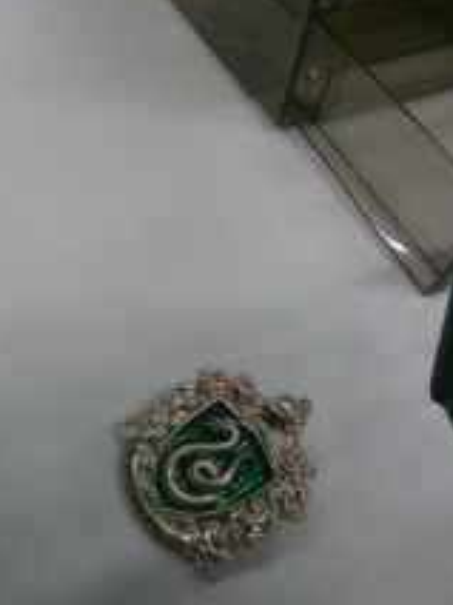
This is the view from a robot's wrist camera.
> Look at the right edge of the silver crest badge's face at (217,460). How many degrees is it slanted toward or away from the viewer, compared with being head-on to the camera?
toward the viewer by 4°
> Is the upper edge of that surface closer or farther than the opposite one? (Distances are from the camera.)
farther
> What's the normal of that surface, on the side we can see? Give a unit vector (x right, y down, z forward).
[-0.06, -0.38, -0.92]
